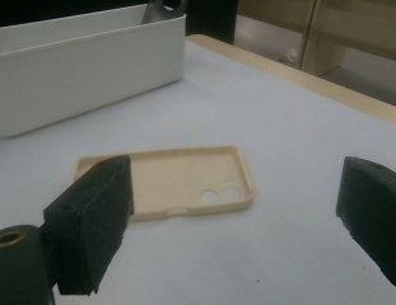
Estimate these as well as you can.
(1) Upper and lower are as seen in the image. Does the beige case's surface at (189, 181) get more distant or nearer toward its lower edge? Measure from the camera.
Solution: nearer
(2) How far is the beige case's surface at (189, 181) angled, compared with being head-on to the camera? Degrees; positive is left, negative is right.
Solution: 3
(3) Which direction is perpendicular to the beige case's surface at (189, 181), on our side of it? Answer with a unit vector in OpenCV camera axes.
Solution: x=-0.02, y=-0.75, z=-0.66
